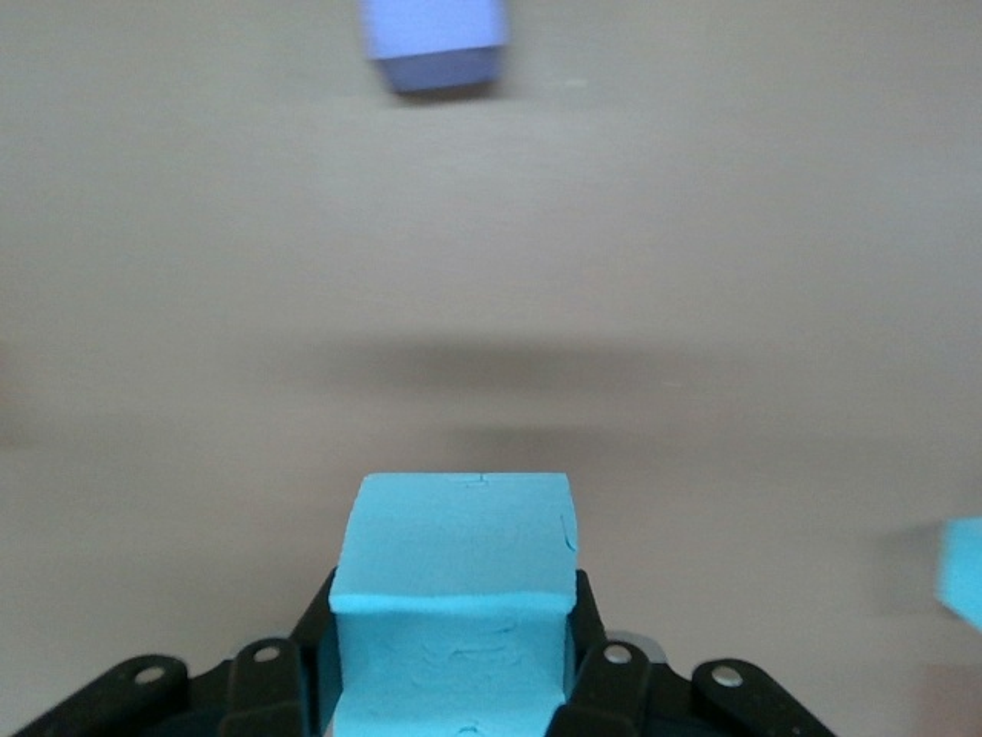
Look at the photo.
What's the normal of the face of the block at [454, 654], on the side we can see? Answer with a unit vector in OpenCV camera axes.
[0.02, 0.20, -0.98]
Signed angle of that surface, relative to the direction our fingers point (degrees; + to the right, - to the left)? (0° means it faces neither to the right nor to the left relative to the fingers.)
1
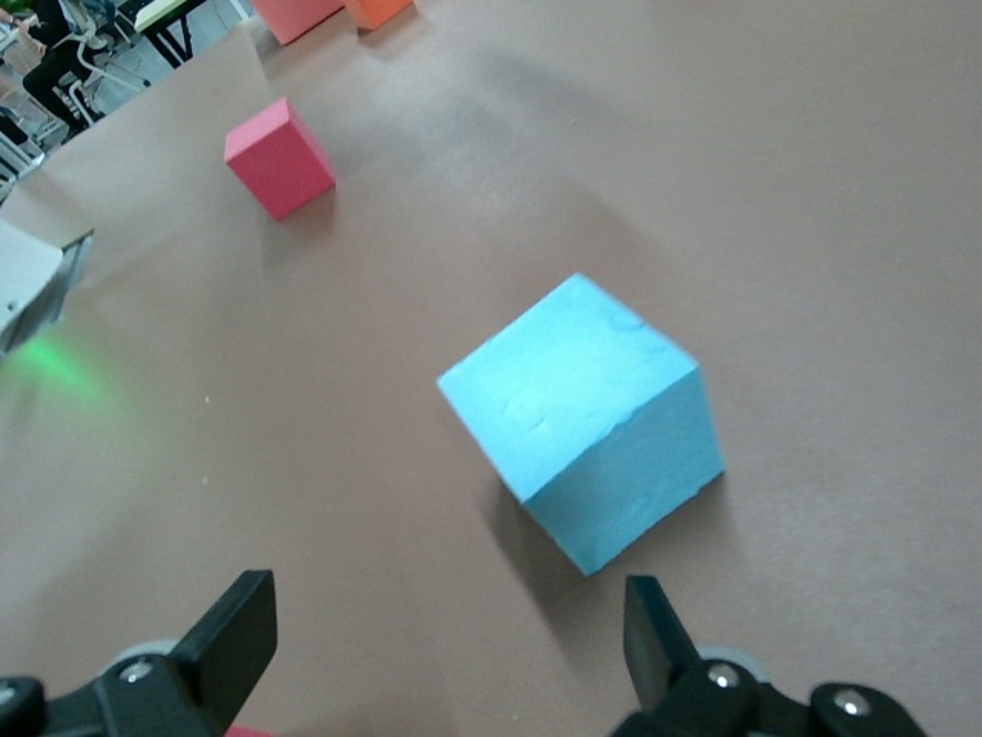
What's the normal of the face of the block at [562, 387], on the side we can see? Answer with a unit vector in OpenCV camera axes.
[-0.42, -0.60, -0.69]
